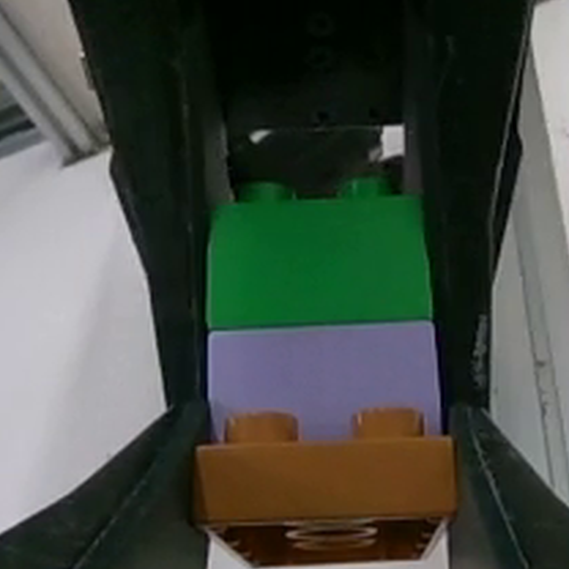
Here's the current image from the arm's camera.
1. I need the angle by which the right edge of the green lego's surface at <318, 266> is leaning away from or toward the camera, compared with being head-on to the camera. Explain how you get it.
Normal (right, down, forward): (-0.09, -0.43, -0.90)
Result: toward the camera by 4 degrees
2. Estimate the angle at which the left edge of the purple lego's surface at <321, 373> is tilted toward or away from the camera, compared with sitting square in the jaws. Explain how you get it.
Normal (right, down, forward): (-0.08, -0.38, -0.92)
Line between the fingertips: (1.00, 0.00, -0.09)
Result: 0 degrees
